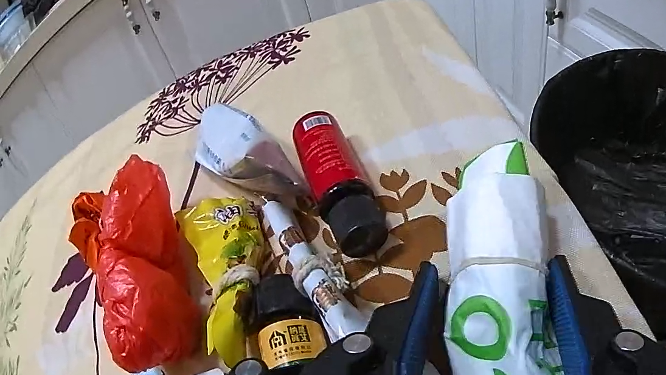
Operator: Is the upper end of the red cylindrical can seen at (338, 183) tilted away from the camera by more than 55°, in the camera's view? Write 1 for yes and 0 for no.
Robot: 0
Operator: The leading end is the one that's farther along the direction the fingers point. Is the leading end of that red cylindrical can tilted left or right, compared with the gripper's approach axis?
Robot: left
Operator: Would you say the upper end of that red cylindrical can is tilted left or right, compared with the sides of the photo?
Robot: left
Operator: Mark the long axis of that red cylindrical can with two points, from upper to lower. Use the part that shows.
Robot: (309, 112) and (370, 253)
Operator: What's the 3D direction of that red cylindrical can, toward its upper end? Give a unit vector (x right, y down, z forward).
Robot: (-0.31, -0.71, 0.64)
